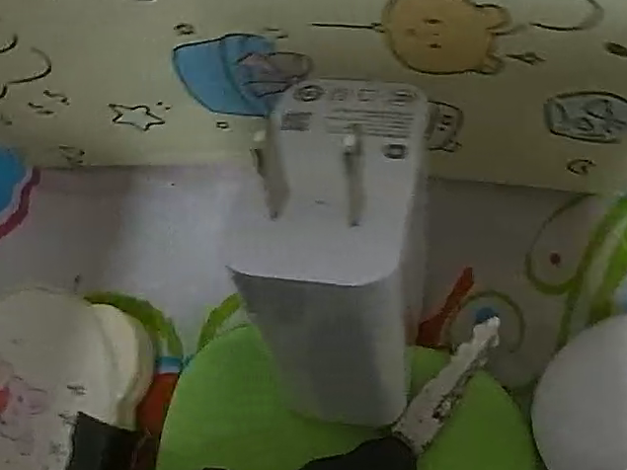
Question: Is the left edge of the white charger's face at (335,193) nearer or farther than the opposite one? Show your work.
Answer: Normal (right, down, forward): [-0.15, -0.56, -0.81]
Result: Farther.

